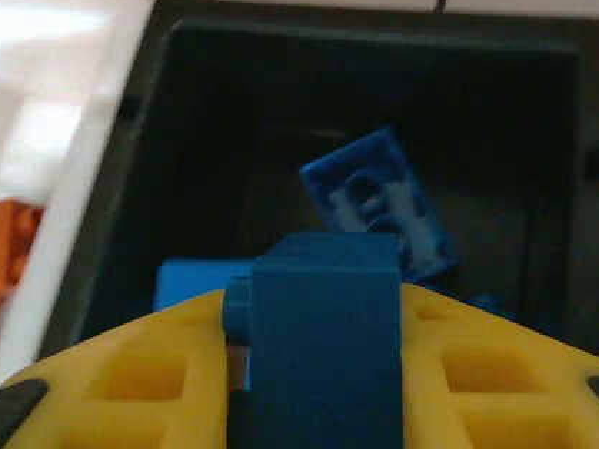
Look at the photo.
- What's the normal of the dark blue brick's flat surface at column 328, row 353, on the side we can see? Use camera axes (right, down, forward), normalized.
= x=-0.06, y=0.23, z=-0.97
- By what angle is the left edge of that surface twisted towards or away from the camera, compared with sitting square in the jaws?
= away by 3 degrees
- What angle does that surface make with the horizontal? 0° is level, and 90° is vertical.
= 27 degrees
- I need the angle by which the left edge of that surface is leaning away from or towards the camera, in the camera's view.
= away by 1 degree
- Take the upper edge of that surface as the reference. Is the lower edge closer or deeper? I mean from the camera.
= deeper
